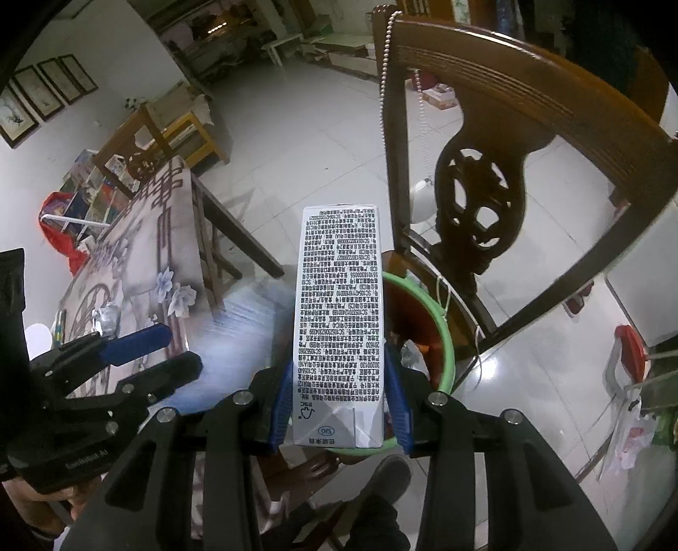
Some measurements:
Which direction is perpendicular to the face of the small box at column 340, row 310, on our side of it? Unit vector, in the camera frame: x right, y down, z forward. [-0.11, -0.33, -0.94]
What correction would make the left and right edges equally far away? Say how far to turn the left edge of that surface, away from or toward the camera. turn it toward the camera by 6 deg
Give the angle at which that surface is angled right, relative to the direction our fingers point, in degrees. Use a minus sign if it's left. -8
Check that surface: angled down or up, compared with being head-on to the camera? up
